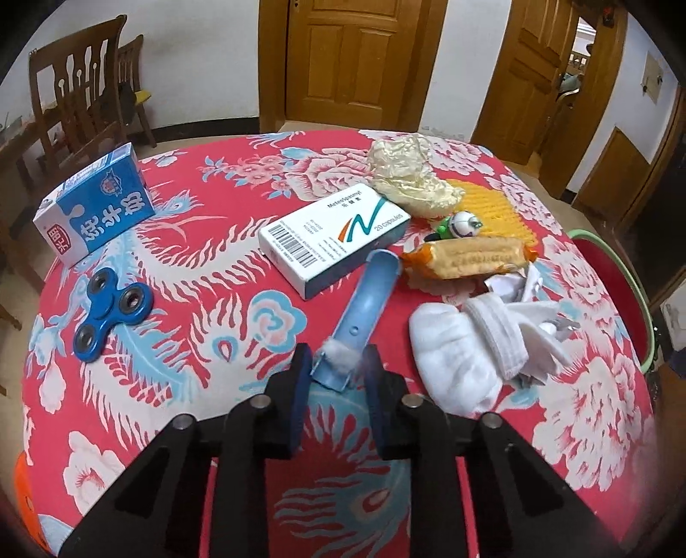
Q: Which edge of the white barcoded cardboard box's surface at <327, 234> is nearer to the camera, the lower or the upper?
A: lower
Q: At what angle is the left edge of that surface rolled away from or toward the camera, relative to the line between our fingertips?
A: toward by 4 degrees
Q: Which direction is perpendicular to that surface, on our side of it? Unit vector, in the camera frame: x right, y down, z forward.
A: [0.10, -0.58, -0.81]
